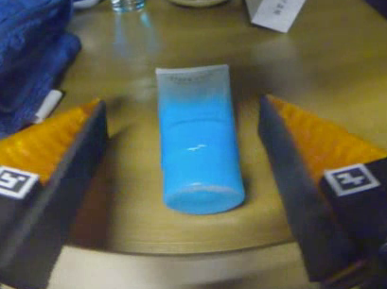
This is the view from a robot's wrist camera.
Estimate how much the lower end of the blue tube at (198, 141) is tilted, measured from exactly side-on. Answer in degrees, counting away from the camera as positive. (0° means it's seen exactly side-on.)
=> -36
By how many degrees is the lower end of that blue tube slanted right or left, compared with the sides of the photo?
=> right by 7°
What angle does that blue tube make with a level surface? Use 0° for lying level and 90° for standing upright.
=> 2°
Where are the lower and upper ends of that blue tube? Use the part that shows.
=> (207, 214) and (189, 66)
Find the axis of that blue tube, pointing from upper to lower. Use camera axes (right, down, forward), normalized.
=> (0.07, 0.84, -0.53)
